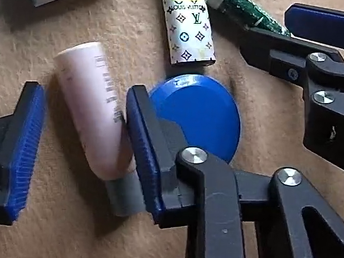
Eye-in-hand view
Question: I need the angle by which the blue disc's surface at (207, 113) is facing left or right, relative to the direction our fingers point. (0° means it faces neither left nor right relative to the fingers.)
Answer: right by 12°

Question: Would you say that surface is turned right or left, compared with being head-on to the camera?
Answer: right

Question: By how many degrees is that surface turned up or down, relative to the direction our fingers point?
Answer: up by 35°

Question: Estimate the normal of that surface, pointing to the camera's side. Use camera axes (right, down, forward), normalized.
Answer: (0.43, 0.03, -0.90)

